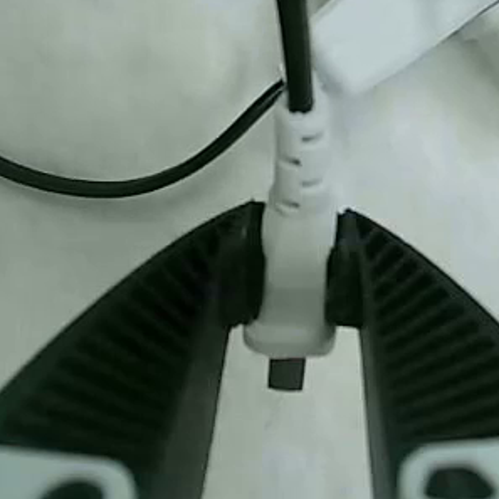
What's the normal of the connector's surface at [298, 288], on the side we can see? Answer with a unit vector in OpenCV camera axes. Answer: [-0.08, 0.39, -0.92]
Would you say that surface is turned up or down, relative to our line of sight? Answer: down
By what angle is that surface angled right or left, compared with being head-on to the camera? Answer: 1 deg left
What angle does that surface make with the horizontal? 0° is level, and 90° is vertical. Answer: 25 deg
